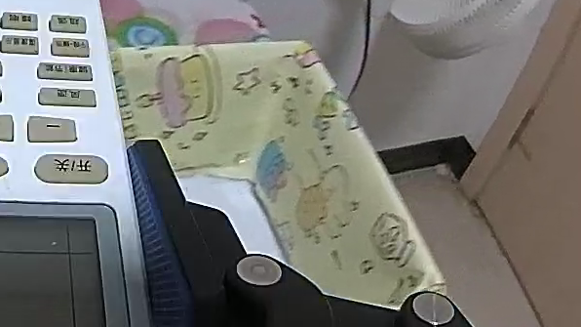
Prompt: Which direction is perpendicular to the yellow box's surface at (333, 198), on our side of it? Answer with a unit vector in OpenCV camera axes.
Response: (-0.84, 0.02, -0.54)

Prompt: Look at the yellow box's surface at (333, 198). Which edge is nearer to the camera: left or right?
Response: the right edge

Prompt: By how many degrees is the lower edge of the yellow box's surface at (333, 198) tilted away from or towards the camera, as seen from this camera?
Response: away from the camera by 5 degrees

